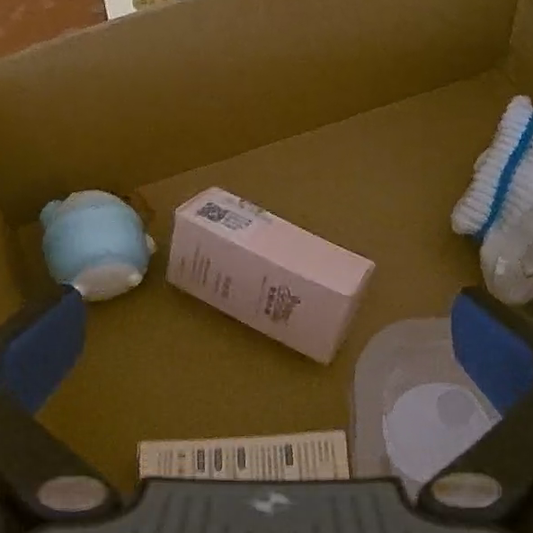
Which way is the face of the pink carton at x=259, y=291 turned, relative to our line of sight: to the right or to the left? Left.
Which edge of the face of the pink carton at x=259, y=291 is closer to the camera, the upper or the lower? Upper.
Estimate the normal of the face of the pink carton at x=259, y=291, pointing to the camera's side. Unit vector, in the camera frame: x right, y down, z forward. [-0.43, 0.45, -0.79]
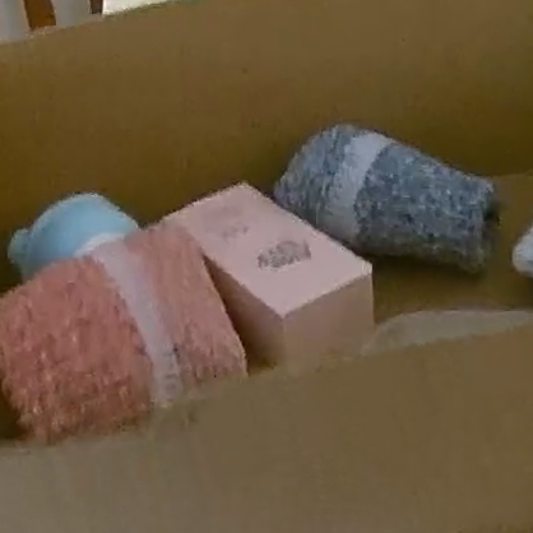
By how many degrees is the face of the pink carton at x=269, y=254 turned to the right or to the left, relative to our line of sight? 8 degrees left.
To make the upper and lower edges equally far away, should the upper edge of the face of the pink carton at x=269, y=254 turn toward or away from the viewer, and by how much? Turn it 55 degrees toward the viewer.
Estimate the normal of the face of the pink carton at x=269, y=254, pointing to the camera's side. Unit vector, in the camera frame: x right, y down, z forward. [-0.08, -0.81, -0.58]
